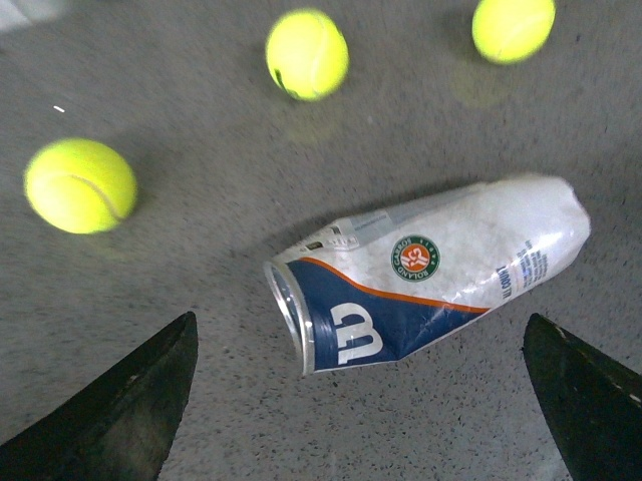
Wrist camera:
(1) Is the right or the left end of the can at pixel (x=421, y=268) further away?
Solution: the right end
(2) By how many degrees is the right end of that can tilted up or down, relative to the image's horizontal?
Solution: 22 deg up
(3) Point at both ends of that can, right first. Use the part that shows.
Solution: (x=581, y=204) and (x=283, y=324)
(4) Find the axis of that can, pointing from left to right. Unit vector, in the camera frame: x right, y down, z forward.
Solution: (0.93, -0.35, 0.15)
